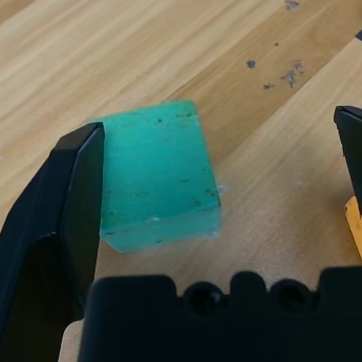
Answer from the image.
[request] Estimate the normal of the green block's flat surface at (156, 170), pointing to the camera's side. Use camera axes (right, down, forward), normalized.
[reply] [-0.08, -0.31, -0.95]
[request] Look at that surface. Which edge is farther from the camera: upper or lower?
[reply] The upper edge.
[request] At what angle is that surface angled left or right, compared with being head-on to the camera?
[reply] Left by 8 deg.
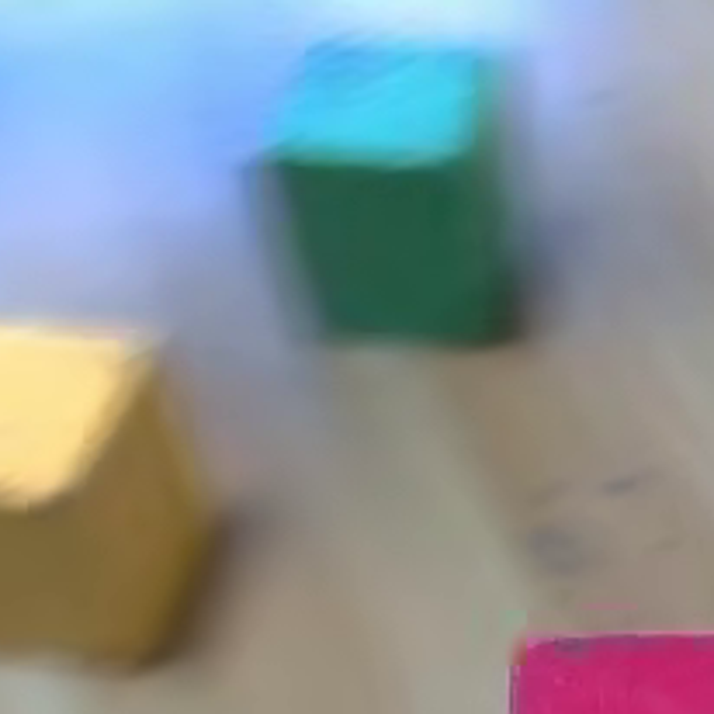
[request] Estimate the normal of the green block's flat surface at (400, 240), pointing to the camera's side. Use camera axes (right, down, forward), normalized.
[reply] [-0.25, 0.64, -0.73]
